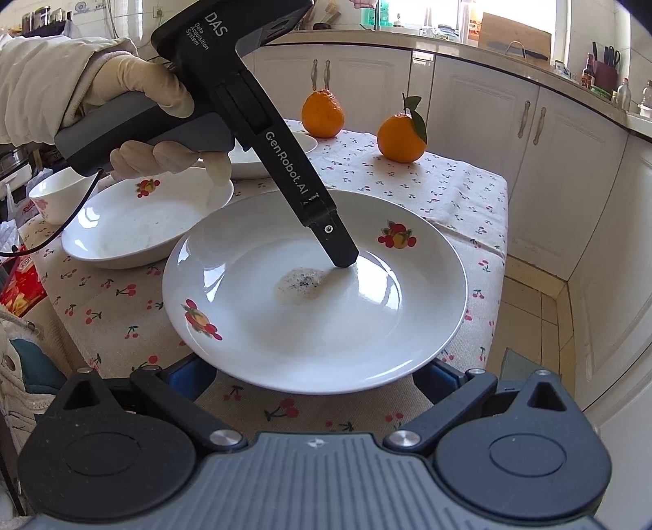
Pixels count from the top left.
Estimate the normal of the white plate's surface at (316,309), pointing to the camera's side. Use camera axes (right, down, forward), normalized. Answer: x=0.07, y=-0.76, z=-0.65
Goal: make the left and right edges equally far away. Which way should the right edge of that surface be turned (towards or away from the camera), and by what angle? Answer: turn it 3 degrees towards the camera
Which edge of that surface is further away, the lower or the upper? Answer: upper
